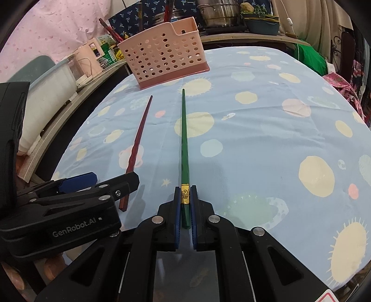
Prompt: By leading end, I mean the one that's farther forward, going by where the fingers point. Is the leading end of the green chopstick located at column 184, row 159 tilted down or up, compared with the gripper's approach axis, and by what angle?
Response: 33 degrees up

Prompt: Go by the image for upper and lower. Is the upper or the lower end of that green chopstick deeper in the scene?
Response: upper

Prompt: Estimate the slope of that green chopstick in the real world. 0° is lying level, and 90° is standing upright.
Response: 4 degrees

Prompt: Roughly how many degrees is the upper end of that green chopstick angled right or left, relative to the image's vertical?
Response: 1 degree left

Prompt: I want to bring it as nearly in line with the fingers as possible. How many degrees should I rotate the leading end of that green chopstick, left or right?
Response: turn it 2 degrees right

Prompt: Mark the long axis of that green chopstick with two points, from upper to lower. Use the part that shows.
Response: column 183, row 89 and column 186, row 229

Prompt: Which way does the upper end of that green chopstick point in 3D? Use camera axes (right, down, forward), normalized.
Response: x=-0.02, y=-0.72, z=0.70

